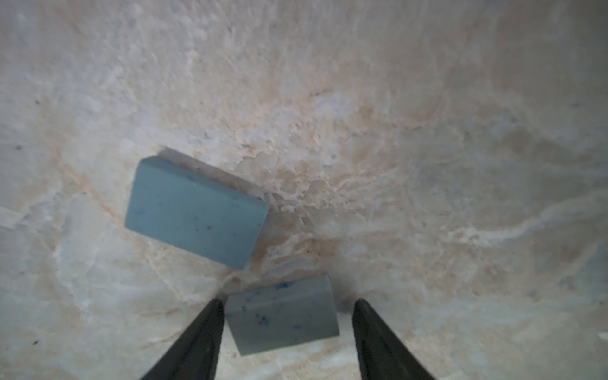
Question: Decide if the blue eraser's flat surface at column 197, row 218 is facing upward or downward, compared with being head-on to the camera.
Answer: Down.

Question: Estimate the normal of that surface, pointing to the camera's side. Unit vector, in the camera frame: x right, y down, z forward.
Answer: [0.09, 0.29, -0.95]

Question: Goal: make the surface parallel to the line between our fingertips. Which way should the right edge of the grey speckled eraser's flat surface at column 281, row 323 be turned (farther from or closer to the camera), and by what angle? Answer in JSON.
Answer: {"turn": "closer", "degrees": 2}

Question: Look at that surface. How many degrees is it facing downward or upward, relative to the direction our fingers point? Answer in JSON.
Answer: {"direction": "up", "degrees": 11}

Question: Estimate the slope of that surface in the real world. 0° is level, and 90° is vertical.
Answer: 3 degrees.

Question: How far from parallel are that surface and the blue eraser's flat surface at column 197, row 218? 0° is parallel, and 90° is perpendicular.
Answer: 2 degrees.

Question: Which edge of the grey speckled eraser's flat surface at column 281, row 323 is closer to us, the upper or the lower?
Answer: Upper.

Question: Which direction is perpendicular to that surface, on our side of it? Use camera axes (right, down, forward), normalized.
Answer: [0.08, 0.26, -0.96]

